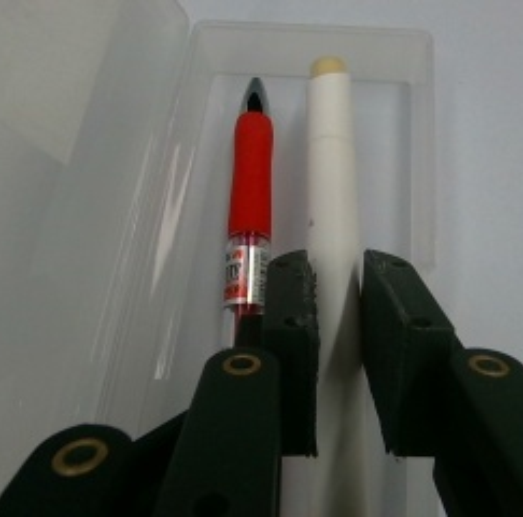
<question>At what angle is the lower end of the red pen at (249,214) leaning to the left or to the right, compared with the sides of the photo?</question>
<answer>3° left.</answer>
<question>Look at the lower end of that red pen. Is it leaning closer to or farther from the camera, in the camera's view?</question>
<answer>Closer.</answer>
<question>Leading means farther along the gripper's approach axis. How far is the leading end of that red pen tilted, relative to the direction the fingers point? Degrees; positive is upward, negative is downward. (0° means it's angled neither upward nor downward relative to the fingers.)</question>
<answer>50</answer>
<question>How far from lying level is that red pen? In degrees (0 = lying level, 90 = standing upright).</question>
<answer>0°.</answer>
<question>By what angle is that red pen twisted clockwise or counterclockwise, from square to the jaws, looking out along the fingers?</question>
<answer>1° CW.</answer>
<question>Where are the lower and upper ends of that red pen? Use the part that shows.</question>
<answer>(242,344) and (257,78)</answer>
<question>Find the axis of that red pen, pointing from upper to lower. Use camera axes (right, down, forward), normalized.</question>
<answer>x=-0.04, y=0.93, z=-0.37</answer>
